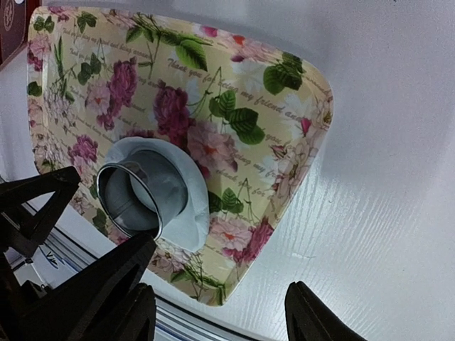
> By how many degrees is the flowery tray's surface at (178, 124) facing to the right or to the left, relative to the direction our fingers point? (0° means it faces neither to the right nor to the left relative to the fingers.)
25 degrees left
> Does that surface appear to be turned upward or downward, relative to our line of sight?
Down
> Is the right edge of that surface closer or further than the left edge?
Closer
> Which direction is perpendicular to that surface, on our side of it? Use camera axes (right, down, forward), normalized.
[-0.40, 0.38, -0.83]
